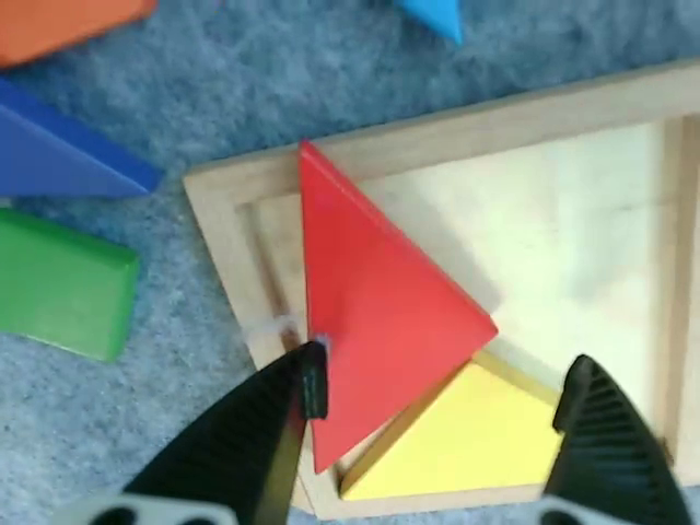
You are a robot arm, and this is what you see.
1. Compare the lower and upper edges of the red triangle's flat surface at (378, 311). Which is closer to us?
Upper.
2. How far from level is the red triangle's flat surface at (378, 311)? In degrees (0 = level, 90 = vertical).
5 degrees.
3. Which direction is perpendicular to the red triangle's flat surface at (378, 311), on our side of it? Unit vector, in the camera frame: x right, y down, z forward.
(-0.03, 0.47, -0.88)
